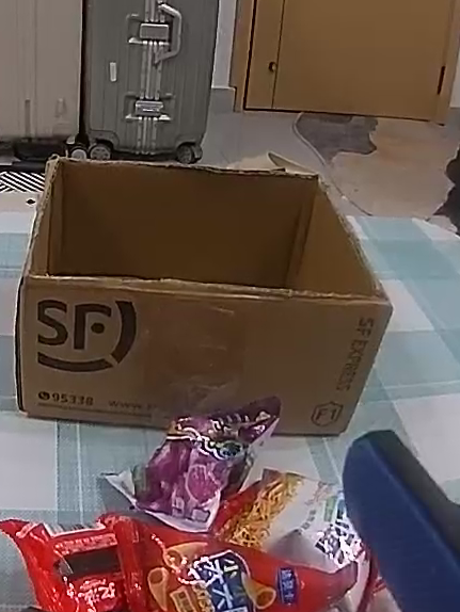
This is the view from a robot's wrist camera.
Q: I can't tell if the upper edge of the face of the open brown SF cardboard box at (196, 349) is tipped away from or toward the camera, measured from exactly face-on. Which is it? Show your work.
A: Normal (right, down, forward): x=0.09, y=0.58, z=-0.81
Result: toward the camera
